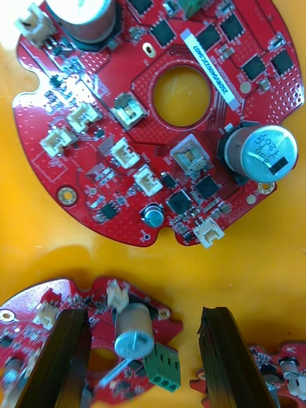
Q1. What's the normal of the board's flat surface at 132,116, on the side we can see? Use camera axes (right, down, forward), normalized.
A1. [0.06, 0.28, -0.96]

